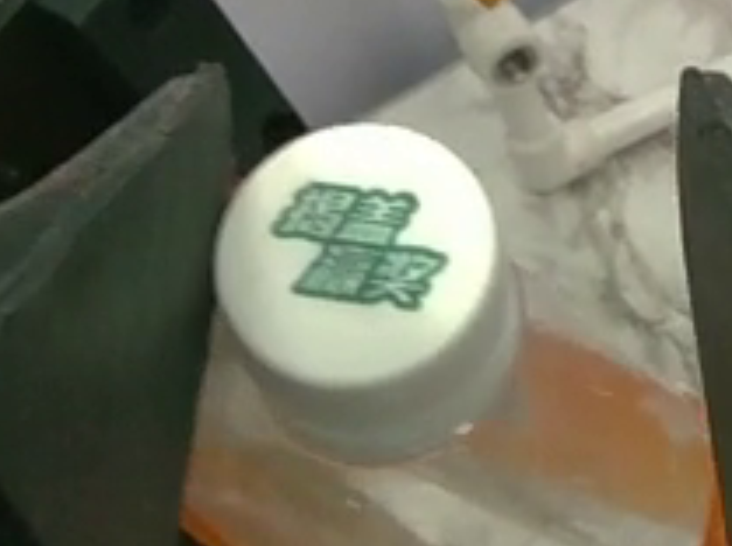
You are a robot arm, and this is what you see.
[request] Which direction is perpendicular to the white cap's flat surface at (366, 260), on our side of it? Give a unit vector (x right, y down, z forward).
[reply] [-0.16, -0.34, -0.93]
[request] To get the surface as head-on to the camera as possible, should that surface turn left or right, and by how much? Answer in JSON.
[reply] {"turn": "right", "degrees": 10}
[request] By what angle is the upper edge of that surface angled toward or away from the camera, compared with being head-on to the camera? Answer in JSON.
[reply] {"direction": "away", "degrees": 21}
